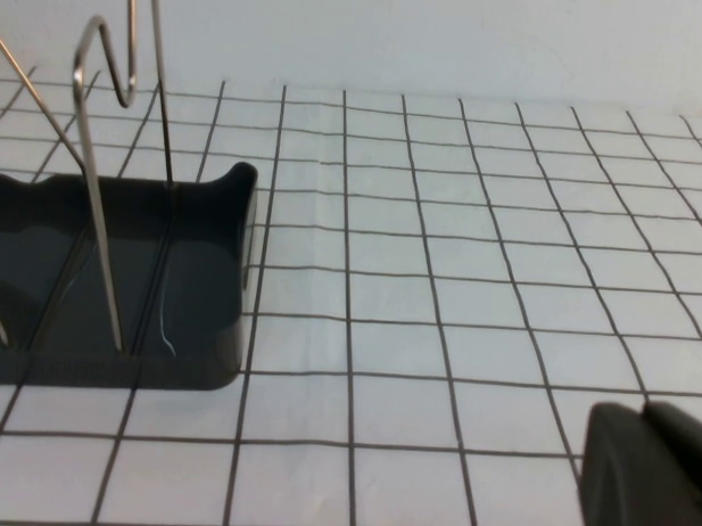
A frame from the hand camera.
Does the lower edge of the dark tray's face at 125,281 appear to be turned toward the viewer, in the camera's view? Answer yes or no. yes
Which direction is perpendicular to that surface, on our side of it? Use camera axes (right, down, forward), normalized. x=0.10, y=-0.77, z=-0.63
